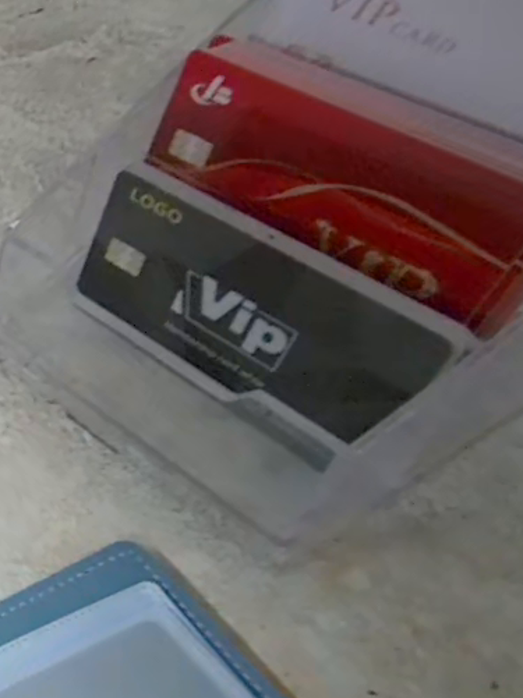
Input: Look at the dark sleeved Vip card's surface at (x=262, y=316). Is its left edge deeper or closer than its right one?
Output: deeper
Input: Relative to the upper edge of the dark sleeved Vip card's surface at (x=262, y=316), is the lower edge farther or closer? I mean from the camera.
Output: farther
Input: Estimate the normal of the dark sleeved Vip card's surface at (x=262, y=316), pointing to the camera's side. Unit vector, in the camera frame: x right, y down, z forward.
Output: x=-0.61, y=0.41, z=-0.68
